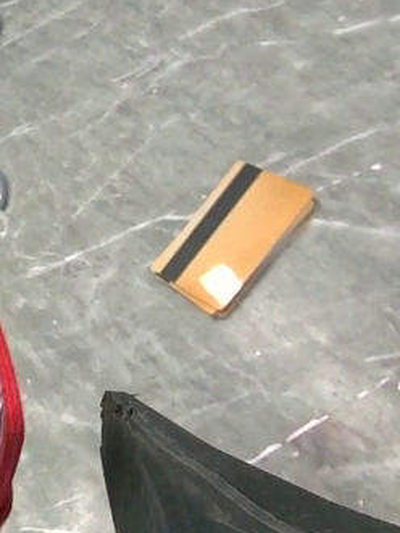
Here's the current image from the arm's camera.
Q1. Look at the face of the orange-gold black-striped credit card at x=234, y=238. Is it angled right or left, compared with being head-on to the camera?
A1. Left.

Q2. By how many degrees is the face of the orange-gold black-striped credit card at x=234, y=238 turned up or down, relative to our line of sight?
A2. 27° up.

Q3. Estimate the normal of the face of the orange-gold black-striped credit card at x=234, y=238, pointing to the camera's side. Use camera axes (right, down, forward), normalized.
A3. x=-0.30, y=-0.40, z=-0.86

